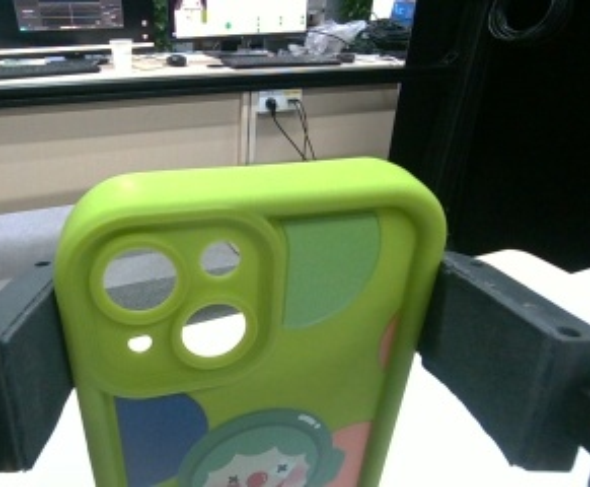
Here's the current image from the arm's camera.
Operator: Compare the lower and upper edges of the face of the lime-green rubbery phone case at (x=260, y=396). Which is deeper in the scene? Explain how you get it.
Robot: Normal (right, down, forward): (0.33, 0.39, -0.86)
Result: The lower edge
